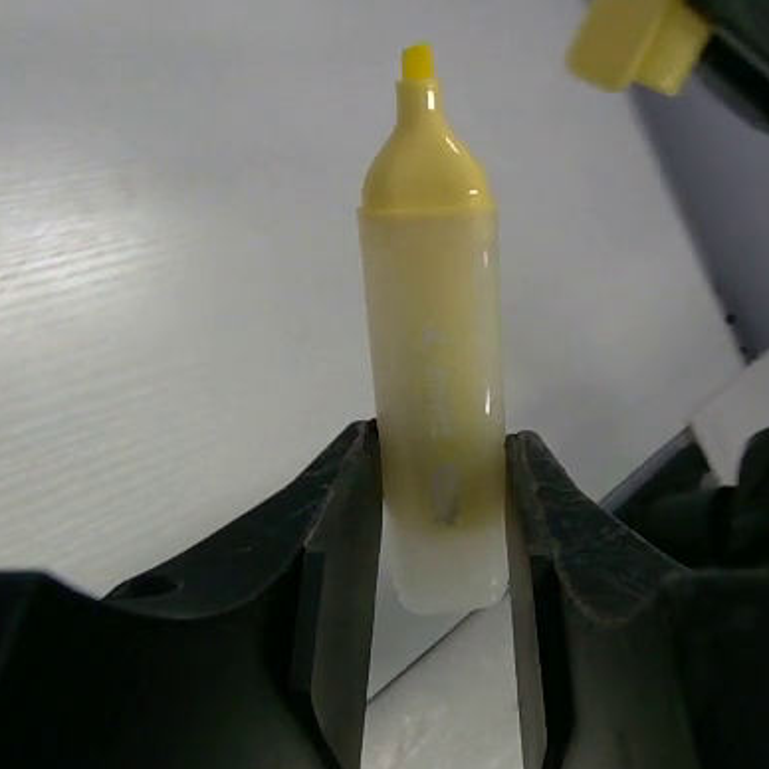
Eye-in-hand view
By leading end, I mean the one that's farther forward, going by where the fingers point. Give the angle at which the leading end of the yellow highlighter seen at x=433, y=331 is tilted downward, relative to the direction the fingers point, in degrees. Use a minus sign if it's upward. -54
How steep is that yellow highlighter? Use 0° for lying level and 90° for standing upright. 23°
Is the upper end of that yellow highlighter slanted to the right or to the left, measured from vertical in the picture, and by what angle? left by 4°
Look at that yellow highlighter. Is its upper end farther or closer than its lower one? closer
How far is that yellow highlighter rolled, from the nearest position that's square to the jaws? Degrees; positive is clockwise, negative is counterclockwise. -3
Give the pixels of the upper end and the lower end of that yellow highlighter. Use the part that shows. x=413, y=44 and x=453, y=612
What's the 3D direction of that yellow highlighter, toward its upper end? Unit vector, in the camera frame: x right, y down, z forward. [-0.09, -0.95, -0.28]
